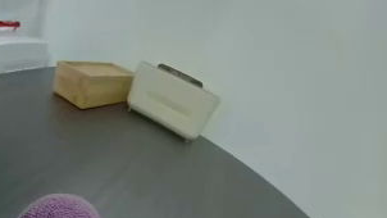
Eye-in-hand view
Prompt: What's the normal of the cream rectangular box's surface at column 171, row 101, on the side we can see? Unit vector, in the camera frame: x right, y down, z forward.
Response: x=-0.14, y=0.22, z=-0.96

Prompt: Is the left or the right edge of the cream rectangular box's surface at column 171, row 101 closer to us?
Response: right

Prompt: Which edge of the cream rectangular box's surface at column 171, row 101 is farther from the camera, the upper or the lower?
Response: lower

